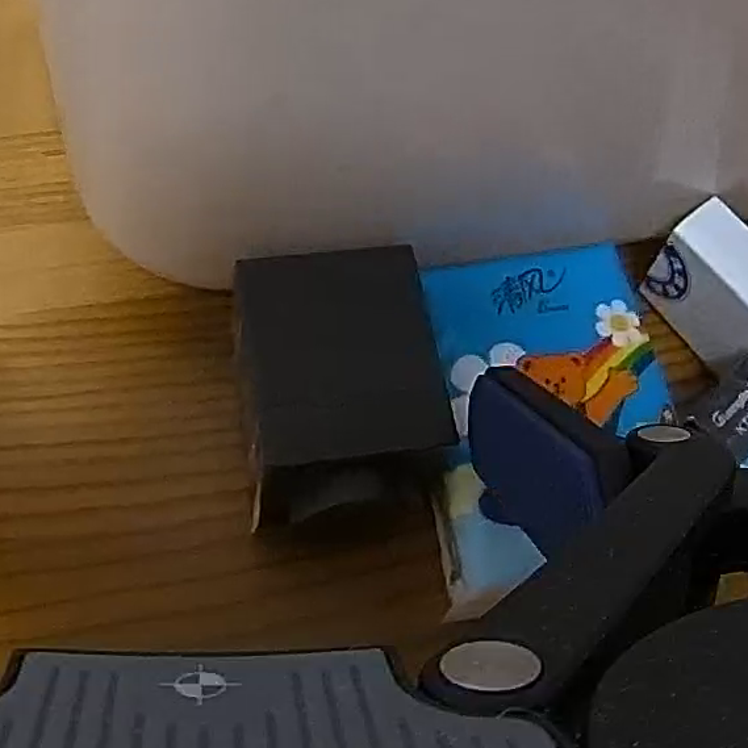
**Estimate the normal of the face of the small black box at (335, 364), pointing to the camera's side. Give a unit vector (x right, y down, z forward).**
x=0.17, y=-0.42, z=-0.89

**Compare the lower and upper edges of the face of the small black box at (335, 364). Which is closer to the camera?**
The lower edge.

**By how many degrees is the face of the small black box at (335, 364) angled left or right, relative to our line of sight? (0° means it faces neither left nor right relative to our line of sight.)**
Right by 9°.

